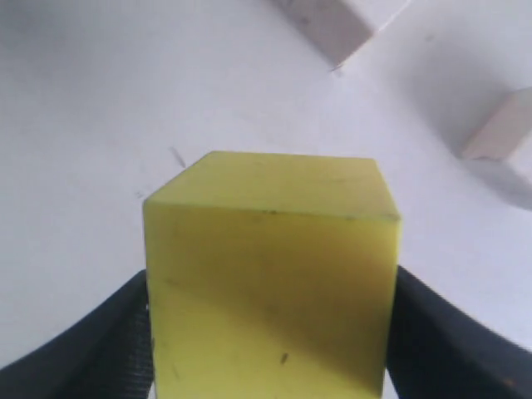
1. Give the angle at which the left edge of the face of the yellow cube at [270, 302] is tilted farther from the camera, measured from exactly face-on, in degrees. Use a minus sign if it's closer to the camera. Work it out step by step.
Normal (right, down, forward): [-0.11, 0.31, -0.94]
Result: 7
